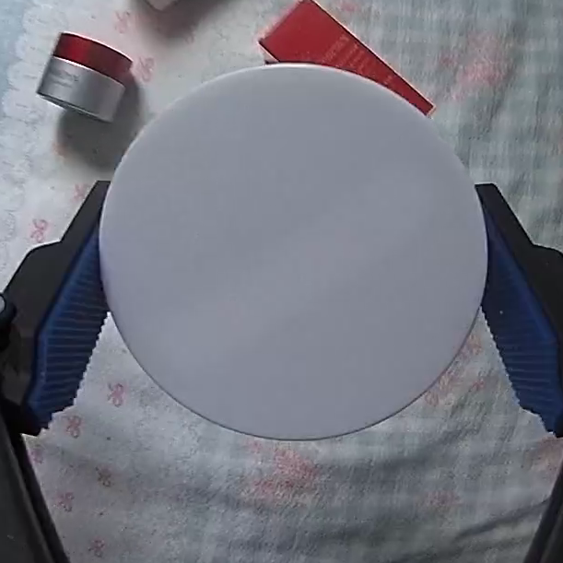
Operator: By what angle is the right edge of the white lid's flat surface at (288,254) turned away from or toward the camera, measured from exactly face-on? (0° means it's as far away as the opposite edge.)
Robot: 6° toward.
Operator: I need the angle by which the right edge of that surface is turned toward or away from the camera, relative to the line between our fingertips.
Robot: 5° toward.
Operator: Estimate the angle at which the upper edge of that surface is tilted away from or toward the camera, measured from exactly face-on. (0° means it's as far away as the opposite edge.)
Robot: 7° toward.
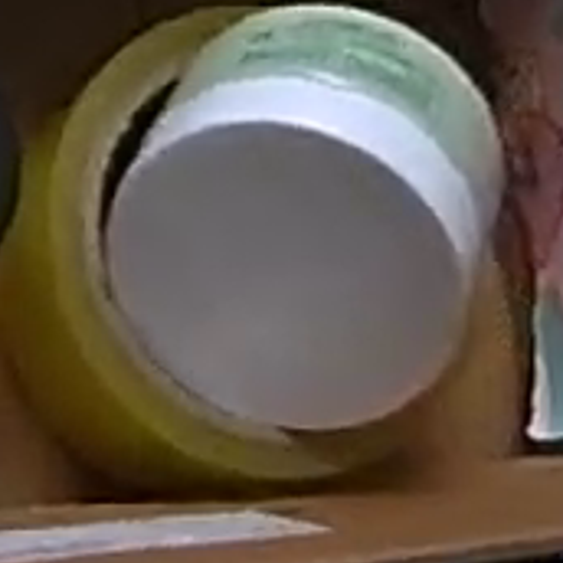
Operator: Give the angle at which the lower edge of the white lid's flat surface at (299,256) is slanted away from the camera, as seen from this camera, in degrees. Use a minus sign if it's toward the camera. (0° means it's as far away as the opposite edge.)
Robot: 32
